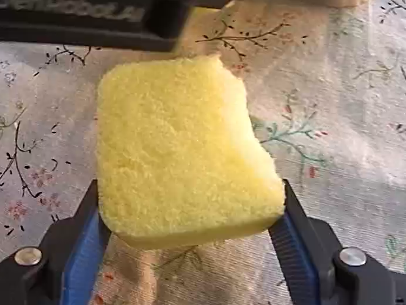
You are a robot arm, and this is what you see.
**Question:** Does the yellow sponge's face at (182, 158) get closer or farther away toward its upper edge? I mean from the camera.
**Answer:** farther away

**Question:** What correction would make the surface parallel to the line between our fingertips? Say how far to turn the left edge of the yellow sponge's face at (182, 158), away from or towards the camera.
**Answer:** turn it towards the camera by 5 deg

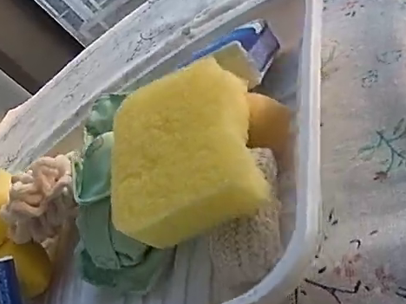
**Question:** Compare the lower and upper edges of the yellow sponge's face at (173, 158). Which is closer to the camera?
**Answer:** the lower edge

